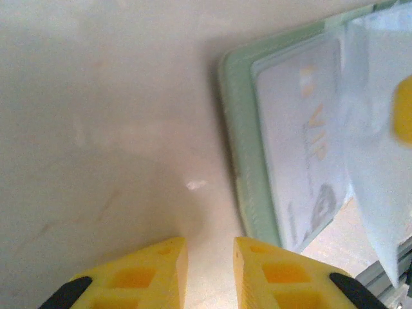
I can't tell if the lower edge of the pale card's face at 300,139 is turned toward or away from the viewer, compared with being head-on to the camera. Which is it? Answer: Away from the viewer
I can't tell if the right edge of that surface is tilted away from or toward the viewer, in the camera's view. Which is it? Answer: Away from the viewer
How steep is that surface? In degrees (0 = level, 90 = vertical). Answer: 2 deg
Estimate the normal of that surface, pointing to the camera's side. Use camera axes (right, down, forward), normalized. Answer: x=0.57, y=0.20, z=-0.80
